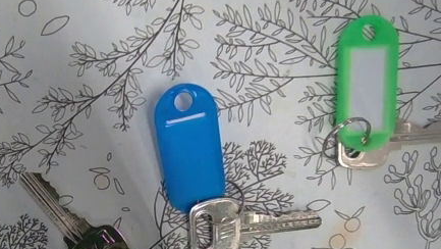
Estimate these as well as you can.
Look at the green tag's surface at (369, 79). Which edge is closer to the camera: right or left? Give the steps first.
Normal (right, down, forward): (0.24, -0.10, -0.97)
Result: The left edge.
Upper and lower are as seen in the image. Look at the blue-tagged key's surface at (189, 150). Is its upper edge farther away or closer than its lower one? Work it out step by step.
Normal (right, down, forward): (0.18, 0.17, -0.97)
Result: Closer.
